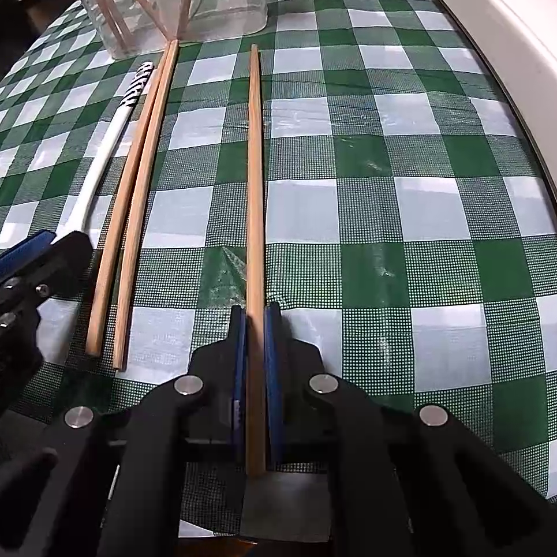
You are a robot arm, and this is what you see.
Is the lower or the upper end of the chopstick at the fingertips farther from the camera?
The upper end

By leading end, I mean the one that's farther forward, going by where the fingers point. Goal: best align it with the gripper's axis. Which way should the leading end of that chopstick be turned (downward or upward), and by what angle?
Turn it 43° downward

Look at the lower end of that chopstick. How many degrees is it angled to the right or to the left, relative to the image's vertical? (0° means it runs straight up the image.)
0°

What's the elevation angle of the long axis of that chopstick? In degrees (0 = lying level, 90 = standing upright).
1°

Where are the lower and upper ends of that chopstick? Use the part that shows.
(x=255, y=475) and (x=254, y=45)

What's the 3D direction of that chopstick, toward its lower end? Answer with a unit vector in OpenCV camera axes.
(0.03, 0.91, -0.41)

